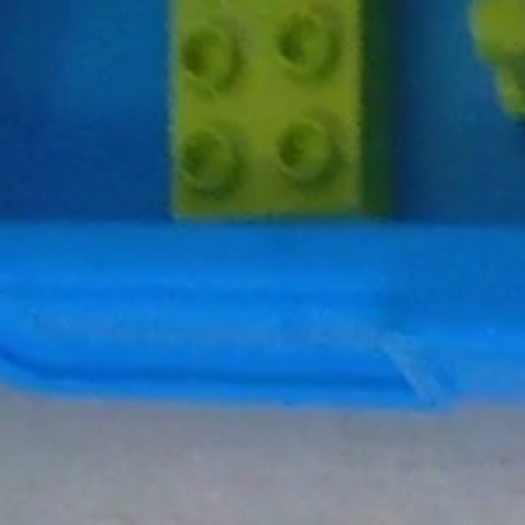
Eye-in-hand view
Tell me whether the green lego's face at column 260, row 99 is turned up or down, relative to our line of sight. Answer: up
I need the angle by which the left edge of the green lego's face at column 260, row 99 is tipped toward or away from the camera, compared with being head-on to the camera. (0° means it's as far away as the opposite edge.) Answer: 24° away
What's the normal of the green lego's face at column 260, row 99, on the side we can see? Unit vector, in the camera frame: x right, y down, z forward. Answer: x=-0.38, y=-0.28, z=-0.88
